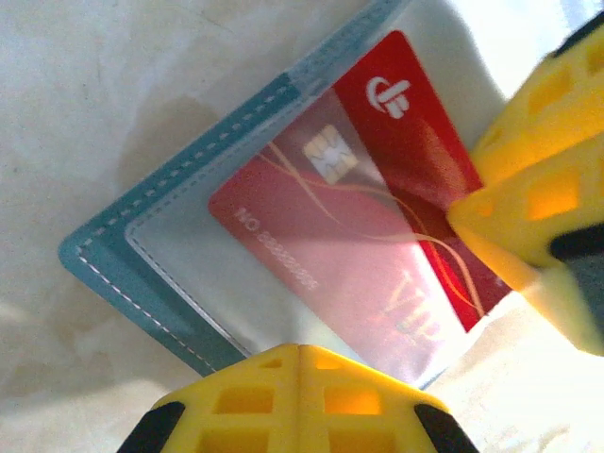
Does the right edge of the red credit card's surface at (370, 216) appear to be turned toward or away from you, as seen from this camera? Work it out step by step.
Normal (right, down, forward): (0.26, 0.29, -0.92)
Result: Away from me

